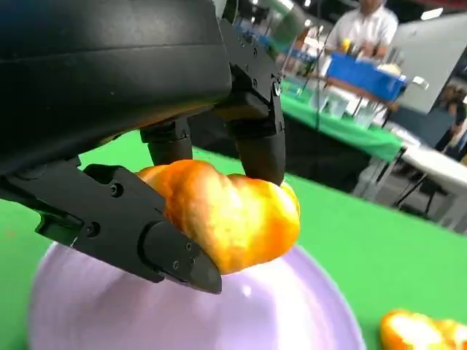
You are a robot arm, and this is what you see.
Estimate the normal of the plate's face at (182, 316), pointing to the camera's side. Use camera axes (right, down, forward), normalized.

[0.33, -0.87, -0.38]

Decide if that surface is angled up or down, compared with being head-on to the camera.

Up.

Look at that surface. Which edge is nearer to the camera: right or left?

The left edge.

